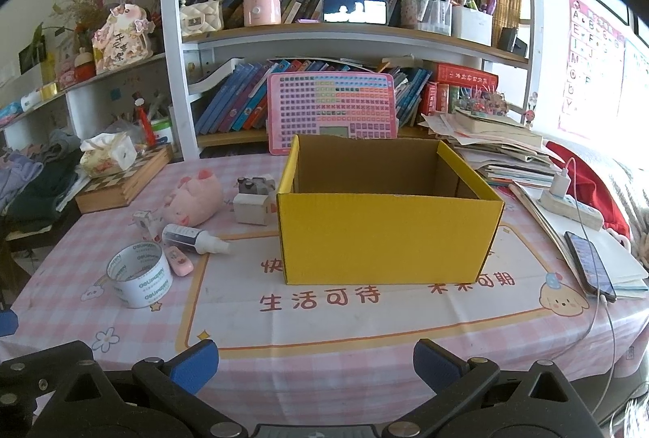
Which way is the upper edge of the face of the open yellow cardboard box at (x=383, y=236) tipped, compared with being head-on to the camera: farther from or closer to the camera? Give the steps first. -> Normal (right, down, forward): x=0.01, y=0.53, z=-0.85
Result: closer to the camera
